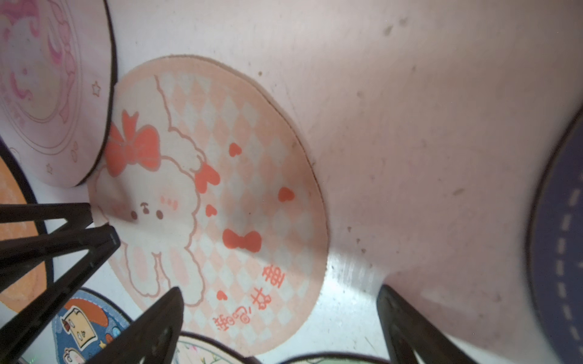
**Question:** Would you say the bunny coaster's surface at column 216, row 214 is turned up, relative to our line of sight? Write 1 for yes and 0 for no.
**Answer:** 0

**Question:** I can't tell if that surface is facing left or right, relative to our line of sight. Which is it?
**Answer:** left

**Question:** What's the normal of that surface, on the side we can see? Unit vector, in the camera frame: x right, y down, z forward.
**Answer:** x=-0.30, y=0.19, z=-0.93

